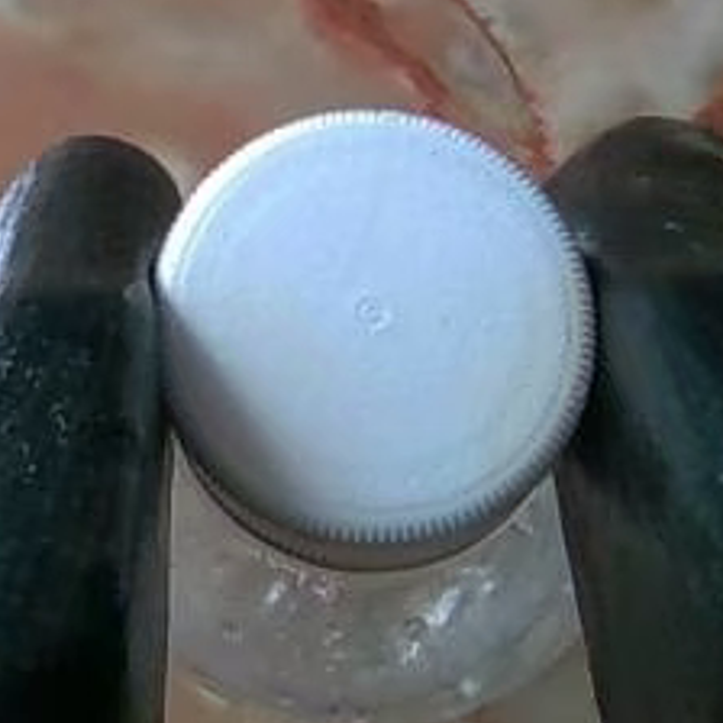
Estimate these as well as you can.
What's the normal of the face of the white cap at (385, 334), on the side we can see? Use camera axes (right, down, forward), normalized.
x=-0.02, y=-0.28, z=-0.96
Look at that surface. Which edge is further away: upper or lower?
upper
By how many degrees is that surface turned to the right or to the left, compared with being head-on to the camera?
0 degrees
